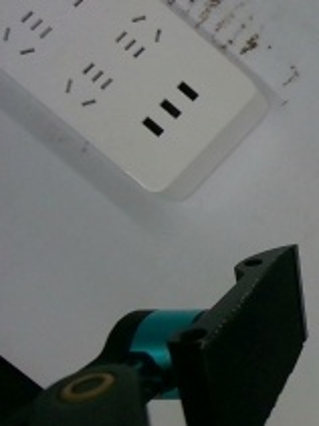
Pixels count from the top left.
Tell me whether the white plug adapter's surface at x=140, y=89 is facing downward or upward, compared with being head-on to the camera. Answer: up
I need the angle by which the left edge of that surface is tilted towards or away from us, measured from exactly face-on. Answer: away by 27°
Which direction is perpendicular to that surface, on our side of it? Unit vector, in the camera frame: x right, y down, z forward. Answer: x=-0.42, y=-0.11, z=-0.90
